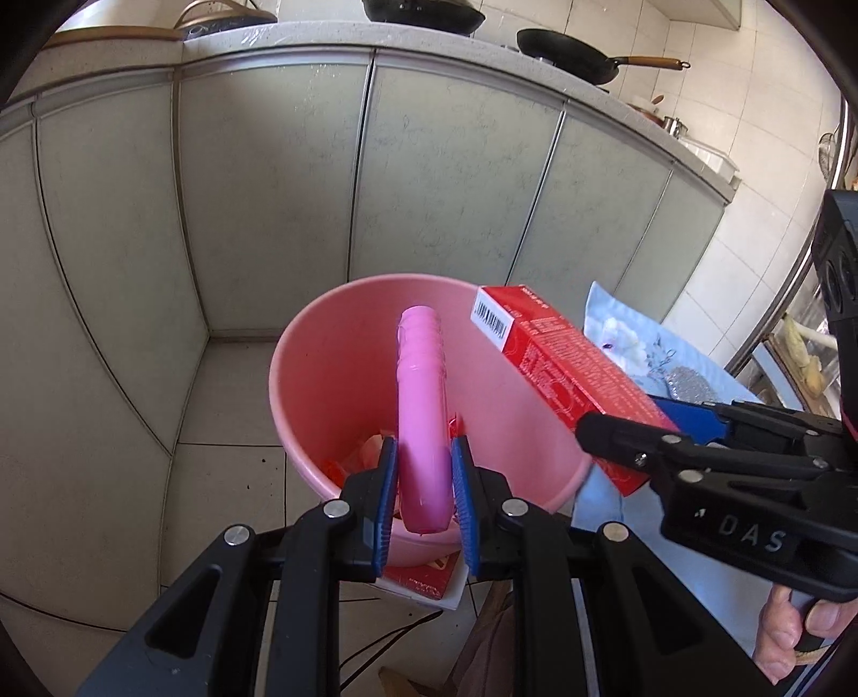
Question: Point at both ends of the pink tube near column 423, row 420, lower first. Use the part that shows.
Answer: column 425, row 533 and column 420, row 305

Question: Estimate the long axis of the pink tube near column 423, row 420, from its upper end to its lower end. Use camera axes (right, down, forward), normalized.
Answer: x=0.03, y=0.79, z=-0.61

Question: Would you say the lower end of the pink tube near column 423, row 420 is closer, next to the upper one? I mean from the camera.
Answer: yes

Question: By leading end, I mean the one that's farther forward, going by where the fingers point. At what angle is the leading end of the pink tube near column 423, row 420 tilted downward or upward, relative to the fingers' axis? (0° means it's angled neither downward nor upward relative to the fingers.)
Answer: up by 39°

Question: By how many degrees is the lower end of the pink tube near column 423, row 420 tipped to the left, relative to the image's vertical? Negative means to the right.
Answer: -1

